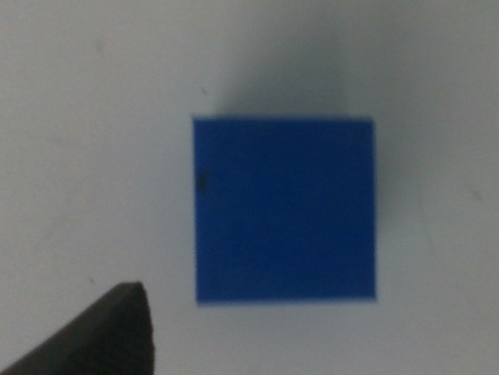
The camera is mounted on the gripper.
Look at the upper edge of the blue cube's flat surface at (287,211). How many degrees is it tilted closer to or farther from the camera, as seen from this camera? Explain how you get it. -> Normal (right, down, forward): [-0.04, 0.00, -1.00]
Result: 2 degrees closer
